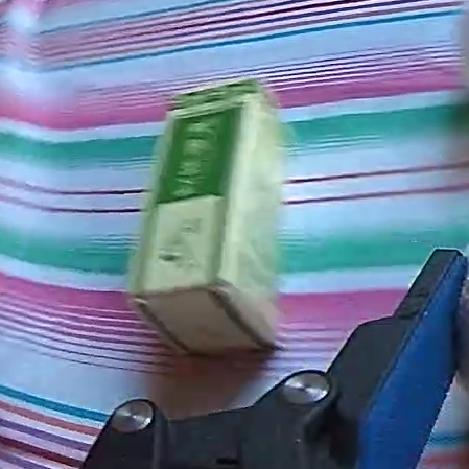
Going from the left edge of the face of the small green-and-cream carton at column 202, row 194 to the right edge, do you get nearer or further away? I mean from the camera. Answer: Nearer
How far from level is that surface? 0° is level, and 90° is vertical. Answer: 1 degree
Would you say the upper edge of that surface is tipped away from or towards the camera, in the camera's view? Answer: Away
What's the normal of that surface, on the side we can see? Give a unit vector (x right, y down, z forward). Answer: [-0.45, -0.55, -0.70]
